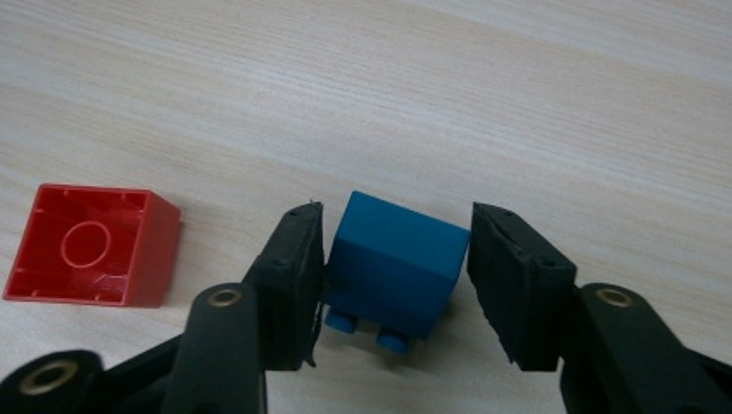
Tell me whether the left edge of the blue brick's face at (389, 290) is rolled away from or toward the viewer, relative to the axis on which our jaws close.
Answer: away from the viewer
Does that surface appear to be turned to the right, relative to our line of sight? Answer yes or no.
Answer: no
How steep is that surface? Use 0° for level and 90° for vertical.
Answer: 36°
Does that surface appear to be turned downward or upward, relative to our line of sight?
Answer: downward
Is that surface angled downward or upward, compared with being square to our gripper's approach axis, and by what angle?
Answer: 1° downward
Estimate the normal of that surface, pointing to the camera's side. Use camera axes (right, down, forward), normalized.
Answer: [-0.19, 0.31, -0.93]
